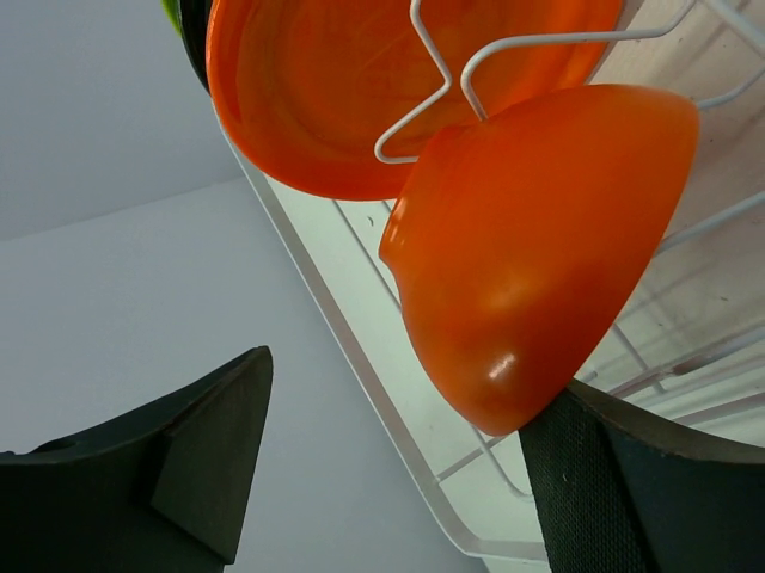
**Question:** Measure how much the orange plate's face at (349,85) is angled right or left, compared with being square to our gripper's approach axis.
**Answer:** 14 degrees right

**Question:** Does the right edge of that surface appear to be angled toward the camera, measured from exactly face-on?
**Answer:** No

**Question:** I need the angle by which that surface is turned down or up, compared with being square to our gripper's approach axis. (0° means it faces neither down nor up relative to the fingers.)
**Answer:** 13 degrees down

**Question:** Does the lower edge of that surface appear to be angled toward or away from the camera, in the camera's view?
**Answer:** Away from the camera

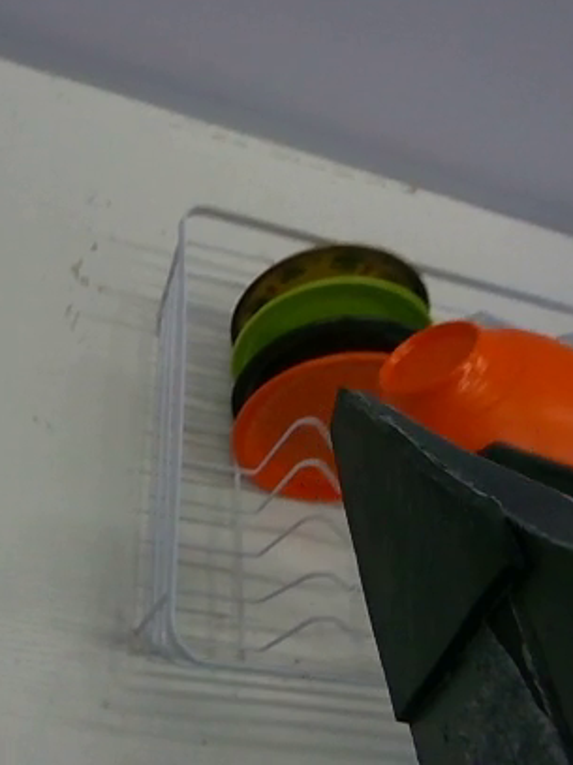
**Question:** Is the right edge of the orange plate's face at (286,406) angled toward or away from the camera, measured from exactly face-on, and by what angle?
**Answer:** 8 degrees away from the camera

